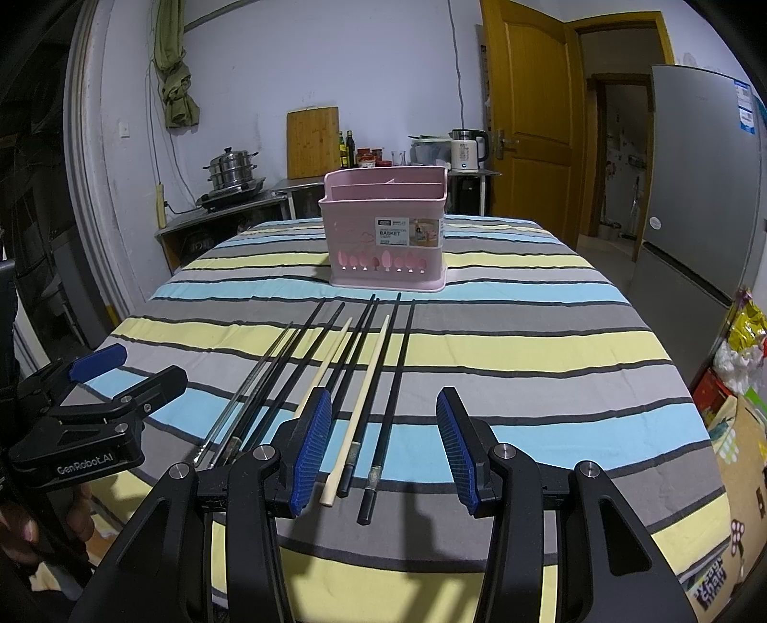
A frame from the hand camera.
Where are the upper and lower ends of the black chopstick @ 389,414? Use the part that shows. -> 413,301 and 362,525
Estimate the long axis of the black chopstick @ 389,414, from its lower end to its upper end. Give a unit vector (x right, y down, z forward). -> x=0.19, y=-0.54, z=0.82
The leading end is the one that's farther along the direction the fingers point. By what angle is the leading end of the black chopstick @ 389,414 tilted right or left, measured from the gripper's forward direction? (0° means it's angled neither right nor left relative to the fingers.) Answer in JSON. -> {"direction": "right", "degrees": 12}
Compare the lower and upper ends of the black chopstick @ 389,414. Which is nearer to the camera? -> Lower.
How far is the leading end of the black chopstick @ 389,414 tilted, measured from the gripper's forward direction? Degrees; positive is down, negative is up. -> -21
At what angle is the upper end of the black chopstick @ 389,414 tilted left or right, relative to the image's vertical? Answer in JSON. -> {"direction": "right", "degrees": 13}
